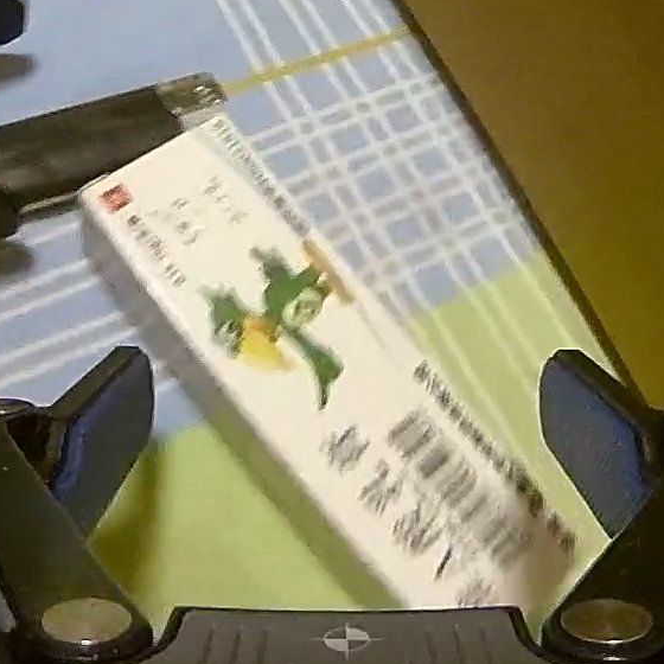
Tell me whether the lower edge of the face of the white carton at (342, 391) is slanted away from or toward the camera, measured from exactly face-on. Toward the camera
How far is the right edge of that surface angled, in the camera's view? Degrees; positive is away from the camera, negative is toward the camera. 14
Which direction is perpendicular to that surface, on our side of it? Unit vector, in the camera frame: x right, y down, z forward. (0.23, -0.32, -0.92)
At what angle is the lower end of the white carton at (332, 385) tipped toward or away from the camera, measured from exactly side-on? 3° toward the camera
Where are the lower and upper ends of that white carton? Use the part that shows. (539, 614) and (135, 146)
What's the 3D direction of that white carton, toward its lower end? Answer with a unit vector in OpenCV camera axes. (0.65, 0.76, -0.10)
